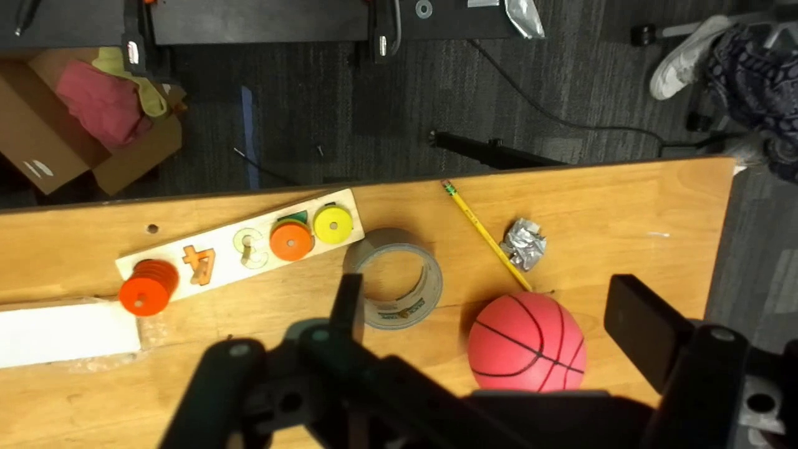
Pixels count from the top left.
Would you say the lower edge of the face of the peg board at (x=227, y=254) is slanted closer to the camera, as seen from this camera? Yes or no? No
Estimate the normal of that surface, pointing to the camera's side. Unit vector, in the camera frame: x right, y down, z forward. [0.13, 0.33, -0.94]
